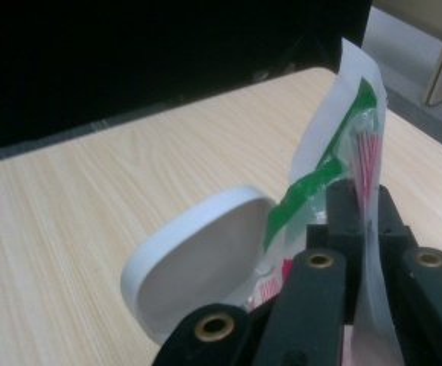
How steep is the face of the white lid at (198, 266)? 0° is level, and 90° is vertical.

88 deg

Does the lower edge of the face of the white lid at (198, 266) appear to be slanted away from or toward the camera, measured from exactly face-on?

away

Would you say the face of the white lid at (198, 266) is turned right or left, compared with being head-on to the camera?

right

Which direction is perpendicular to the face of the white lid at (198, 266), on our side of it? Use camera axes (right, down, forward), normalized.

[0.62, 0.56, -0.55]

